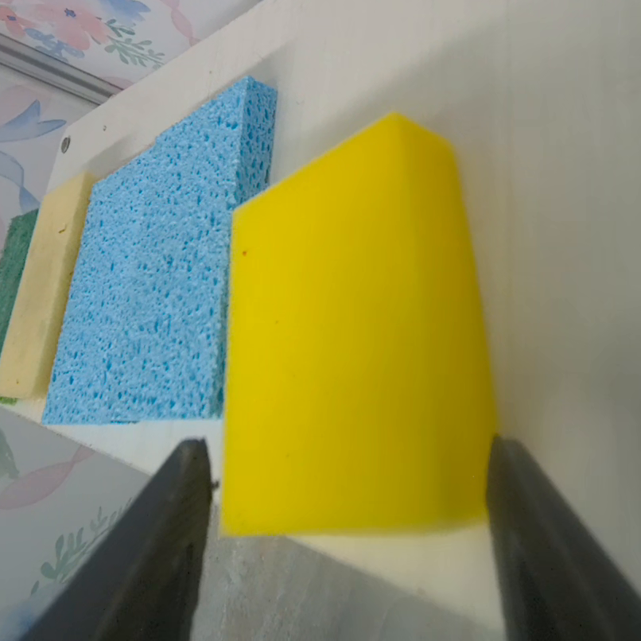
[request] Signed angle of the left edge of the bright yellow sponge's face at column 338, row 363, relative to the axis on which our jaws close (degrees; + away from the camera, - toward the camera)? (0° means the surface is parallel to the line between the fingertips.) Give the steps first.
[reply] Normal (right, down, forward): [-0.67, -0.15, -0.73]
Line between the fingertips: [1.00, 0.00, -0.04]
Result: 40
